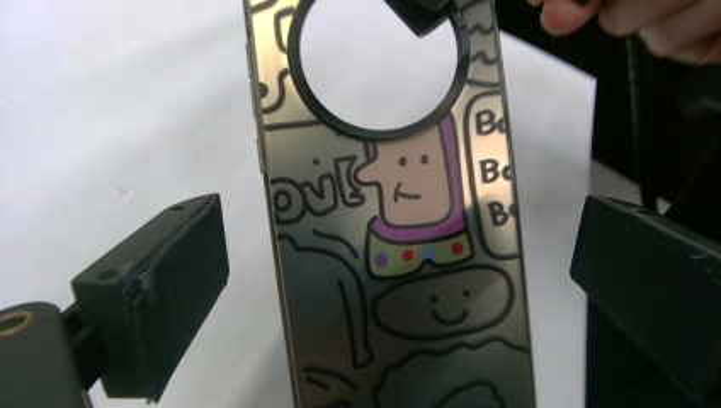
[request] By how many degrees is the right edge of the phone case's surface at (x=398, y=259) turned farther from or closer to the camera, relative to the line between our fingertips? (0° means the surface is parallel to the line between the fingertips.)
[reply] 4° farther
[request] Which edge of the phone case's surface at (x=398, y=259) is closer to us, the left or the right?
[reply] left
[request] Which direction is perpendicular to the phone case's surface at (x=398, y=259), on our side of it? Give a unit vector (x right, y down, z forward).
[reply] [0.08, 0.00, -1.00]
